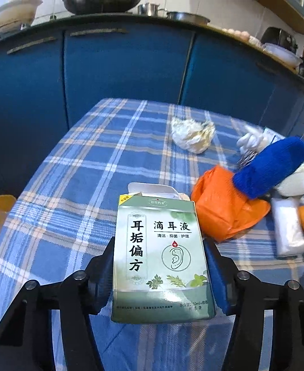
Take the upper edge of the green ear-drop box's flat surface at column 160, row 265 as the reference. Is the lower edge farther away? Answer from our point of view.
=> No
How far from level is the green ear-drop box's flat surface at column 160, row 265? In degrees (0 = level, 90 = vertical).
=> 1 deg
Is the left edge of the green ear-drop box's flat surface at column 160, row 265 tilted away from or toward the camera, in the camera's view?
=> Toward
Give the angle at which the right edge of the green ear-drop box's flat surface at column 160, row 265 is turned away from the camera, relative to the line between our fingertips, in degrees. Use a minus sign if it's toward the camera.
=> 8
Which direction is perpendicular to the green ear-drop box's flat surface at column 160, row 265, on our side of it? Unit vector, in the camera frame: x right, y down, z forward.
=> (0.11, -0.69, -0.72)
